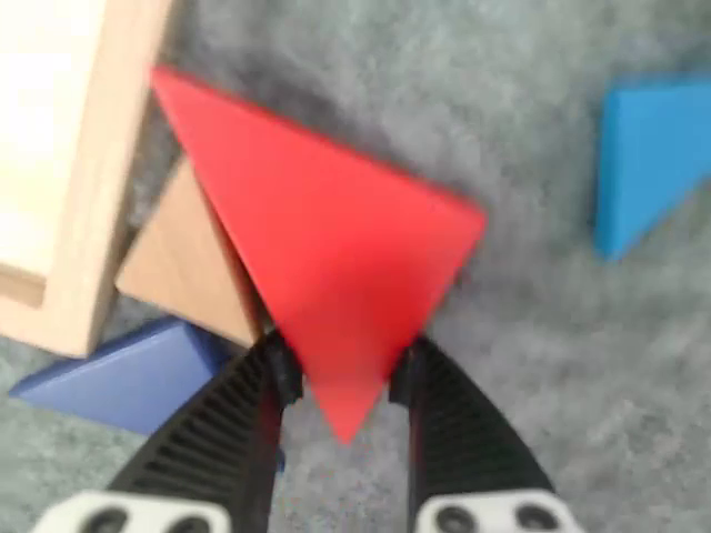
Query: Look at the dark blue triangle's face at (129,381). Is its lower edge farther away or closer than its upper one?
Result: farther away
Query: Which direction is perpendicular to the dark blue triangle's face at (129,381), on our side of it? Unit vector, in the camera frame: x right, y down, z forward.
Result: (-0.04, 0.37, -0.93)
